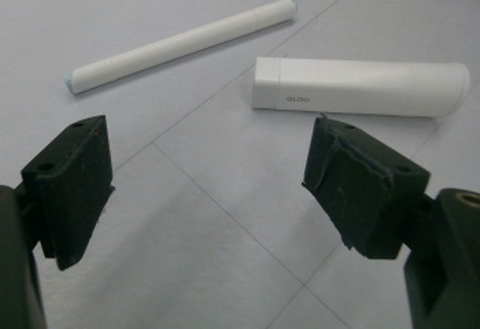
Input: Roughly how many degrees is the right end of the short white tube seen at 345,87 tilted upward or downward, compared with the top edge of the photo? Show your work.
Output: Ends: right 467,91; left 252,83
Result: Down by 2°.
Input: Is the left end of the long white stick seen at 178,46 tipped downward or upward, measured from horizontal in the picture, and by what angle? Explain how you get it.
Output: Ends: left 66,83; right 296,8
Result: Down by 18°.
